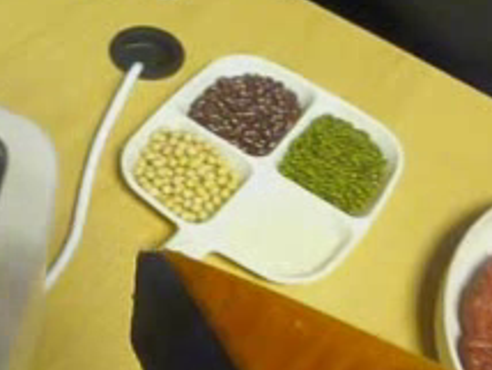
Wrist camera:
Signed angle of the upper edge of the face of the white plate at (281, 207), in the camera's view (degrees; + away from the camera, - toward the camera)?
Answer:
31
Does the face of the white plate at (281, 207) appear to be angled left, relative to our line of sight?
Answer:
no
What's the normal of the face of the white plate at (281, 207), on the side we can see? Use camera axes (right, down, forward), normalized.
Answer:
(0.26, -0.52, -0.81)
